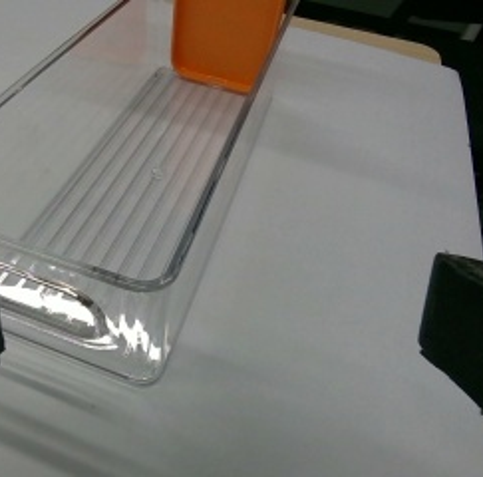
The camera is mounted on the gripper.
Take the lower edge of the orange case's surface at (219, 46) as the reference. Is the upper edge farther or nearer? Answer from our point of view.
nearer
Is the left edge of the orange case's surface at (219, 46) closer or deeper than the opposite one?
deeper
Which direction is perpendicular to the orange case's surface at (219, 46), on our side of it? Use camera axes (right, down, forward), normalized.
[-0.24, 0.70, -0.67]
